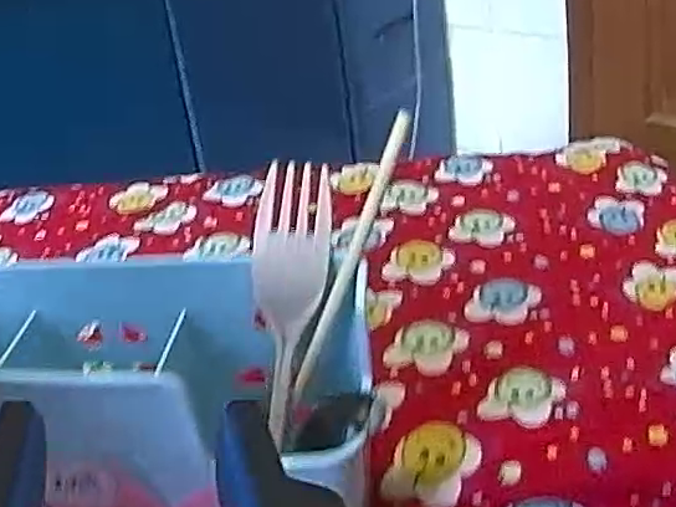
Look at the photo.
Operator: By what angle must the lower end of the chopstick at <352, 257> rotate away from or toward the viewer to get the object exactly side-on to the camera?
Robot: Turn it 23 degrees toward the viewer.
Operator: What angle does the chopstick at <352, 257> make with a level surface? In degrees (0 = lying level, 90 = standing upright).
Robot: 63 degrees.
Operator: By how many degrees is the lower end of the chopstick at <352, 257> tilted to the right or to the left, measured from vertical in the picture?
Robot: 22 degrees left.
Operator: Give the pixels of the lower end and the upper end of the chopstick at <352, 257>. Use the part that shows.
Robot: <291, 401> and <406, 110>
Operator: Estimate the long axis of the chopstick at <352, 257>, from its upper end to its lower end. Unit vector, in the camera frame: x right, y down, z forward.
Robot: (-0.34, 0.86, 0.37)
